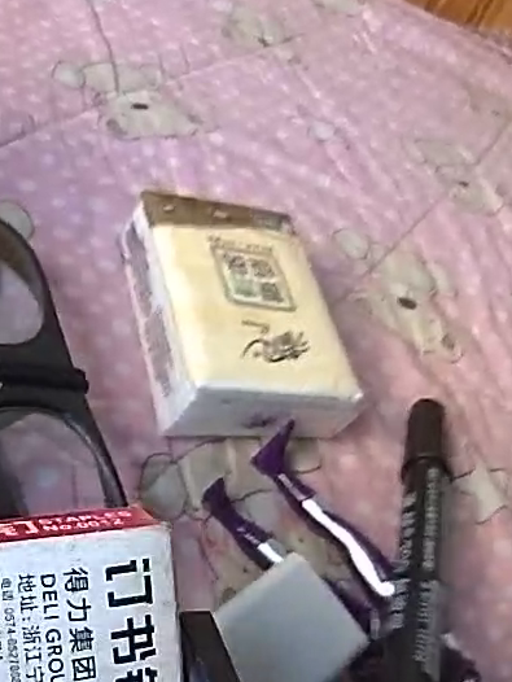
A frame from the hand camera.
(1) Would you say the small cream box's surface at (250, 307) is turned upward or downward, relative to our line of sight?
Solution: up
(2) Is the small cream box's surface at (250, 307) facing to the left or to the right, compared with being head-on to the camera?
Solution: right
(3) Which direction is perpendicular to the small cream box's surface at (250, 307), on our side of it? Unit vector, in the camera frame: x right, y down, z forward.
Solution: x=0.44, y=-0.61, z=-0.66
